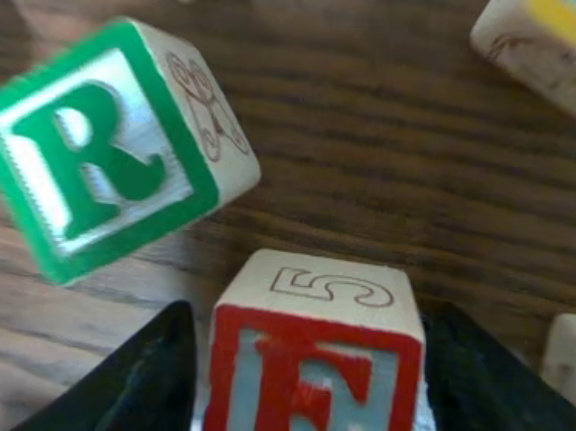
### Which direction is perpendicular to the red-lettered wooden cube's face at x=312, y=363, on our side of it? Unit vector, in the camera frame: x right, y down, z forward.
x=-0.12, y=0.17, z=-0.98

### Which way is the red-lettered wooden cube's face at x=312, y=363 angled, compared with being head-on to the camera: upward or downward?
down

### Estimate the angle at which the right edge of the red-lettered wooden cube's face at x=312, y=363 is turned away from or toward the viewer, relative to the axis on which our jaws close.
toward by 5 degrees

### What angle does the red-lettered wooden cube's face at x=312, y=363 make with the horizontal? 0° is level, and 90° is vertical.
1 degree

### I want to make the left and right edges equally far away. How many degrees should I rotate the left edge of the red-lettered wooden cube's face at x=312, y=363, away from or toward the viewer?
turn it toward the viewer by 5 degrees

